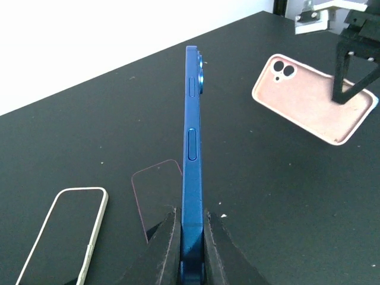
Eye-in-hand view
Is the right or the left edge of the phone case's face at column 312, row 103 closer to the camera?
Right.
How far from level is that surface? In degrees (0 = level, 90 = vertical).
60°.
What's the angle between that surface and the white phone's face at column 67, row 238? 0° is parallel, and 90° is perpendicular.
61°.
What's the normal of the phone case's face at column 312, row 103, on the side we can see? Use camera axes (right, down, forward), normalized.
x=-0.65, y=0.19, z=-0.74
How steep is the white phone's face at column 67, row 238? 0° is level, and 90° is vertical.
1°.
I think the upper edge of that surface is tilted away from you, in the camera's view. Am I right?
Yep.
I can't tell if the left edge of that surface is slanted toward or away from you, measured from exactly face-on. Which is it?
Away.
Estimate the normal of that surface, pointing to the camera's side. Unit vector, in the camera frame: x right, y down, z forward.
x=-0.12, y=-0.68, z=-0.73
